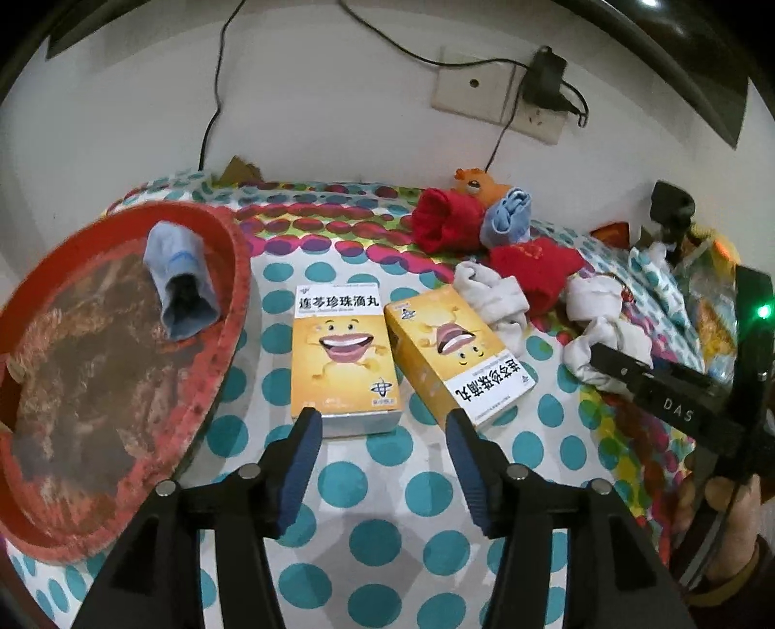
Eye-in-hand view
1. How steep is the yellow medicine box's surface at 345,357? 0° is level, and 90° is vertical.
2°
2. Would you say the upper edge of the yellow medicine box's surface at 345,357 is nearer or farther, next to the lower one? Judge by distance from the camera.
farther
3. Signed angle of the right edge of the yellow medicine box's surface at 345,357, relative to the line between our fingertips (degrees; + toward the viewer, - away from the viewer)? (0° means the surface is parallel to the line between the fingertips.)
-5
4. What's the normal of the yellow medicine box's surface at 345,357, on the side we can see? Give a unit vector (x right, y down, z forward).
(0.11, -0.66, -0.74)
